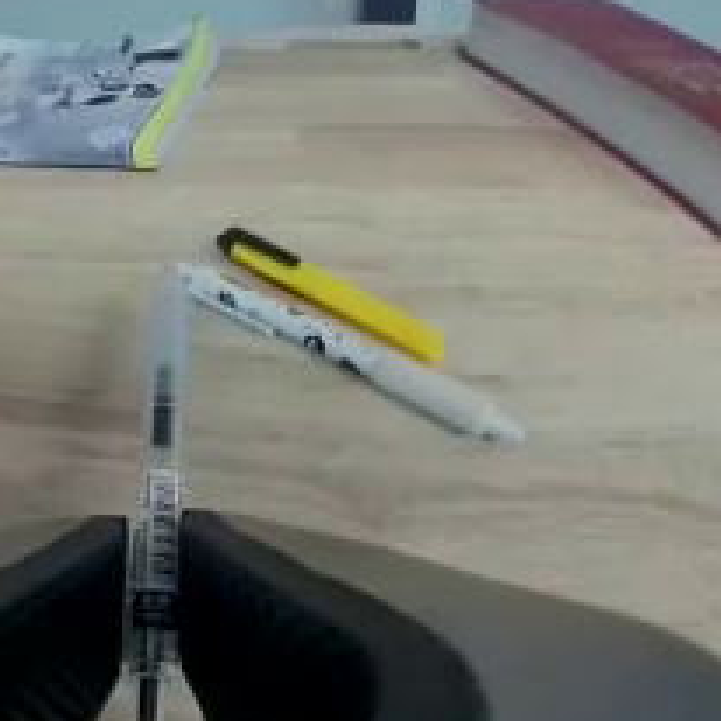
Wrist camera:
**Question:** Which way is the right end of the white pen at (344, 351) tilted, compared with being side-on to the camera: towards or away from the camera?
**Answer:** Towards

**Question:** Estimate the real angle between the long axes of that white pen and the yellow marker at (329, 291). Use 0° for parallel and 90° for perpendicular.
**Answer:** 4 degrees

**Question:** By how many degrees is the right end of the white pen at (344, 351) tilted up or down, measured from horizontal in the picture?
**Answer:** 25 degrees down

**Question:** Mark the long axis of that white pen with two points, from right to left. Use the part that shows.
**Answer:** (524, 435) and (177, 272)

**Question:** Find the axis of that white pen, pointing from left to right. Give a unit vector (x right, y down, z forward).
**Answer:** [0.89, 0.42, -0.17]

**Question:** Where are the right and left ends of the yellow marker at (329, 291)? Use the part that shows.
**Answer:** (444, 351) and (218, 235)

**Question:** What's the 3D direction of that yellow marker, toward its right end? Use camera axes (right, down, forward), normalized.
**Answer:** [0.86, 0.48, -0.16]

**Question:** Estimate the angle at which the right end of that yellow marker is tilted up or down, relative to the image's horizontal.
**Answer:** 27 degrees down

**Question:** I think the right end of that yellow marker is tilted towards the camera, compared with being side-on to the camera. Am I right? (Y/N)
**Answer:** Y

